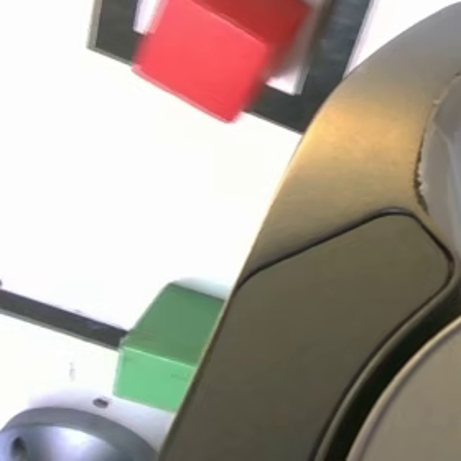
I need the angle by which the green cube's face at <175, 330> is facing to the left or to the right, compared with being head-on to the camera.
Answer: 1° right
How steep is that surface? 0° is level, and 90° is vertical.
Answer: 88°
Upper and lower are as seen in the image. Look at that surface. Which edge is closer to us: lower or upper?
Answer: lower
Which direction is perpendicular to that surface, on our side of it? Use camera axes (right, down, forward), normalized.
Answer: x=0.06, y=-0.68, z=-0.73
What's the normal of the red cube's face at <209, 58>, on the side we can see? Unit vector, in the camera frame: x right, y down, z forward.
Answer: x=-0.39, y=0.62, z=-0.69
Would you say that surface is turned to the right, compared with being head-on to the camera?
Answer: no
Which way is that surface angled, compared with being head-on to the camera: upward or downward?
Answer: down
